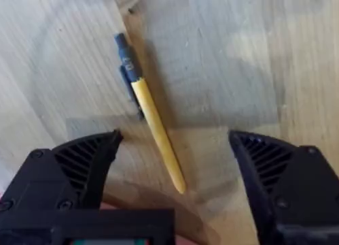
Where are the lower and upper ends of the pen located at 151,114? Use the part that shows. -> 184,192 and 116,34
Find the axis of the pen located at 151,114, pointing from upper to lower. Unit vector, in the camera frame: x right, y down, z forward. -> x=0.33, y=0.84, z=0.44
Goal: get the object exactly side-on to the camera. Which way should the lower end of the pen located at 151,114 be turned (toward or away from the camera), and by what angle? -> Turn it toward the camera by 26°.
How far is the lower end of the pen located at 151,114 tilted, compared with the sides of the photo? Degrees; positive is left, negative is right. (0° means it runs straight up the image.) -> -23
